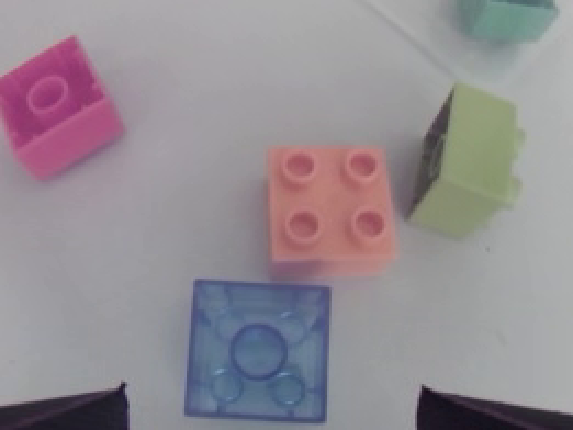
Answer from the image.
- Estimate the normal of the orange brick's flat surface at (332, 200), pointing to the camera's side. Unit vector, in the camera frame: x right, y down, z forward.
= (0.03, -0.38, -0.92)
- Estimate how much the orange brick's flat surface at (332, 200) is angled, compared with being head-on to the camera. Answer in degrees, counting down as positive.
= -24
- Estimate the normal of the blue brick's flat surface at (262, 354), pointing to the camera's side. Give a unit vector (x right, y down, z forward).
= (0.04, -0.34, -0.94)
